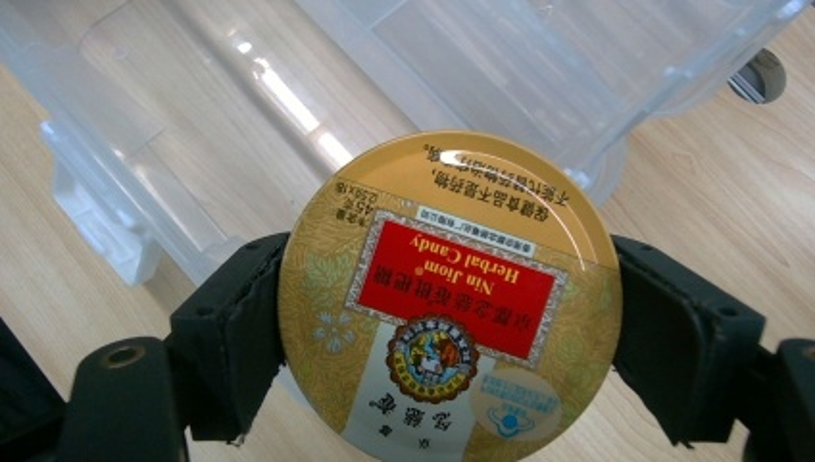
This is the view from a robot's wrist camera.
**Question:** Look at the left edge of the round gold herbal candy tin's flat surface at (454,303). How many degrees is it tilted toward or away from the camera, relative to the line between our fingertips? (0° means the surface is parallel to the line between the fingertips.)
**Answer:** away by 1 degree

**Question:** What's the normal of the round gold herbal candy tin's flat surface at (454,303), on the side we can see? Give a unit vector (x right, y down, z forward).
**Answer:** [-0.01, 0.04, -1.00]

